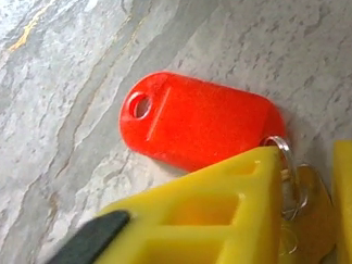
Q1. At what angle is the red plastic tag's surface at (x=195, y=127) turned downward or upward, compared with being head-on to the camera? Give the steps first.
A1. Normal (right, down, forward): x=-0.56, y=-0.09, z=-0.82
Result: Up by 6°.

